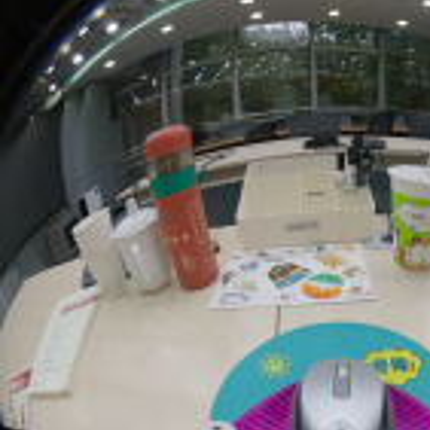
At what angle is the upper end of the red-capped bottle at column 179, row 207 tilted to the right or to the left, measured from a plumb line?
1 degree right
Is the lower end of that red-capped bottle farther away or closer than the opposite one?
Farther away
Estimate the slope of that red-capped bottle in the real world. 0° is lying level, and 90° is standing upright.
86 degrees
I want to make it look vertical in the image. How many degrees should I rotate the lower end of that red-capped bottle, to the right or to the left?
Turn it 13 degrees left
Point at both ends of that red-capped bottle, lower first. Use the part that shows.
column 202, row 287 and column 166, row 128
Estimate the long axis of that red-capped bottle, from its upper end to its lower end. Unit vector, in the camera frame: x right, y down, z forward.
[0.23, 0.94, 0.25]
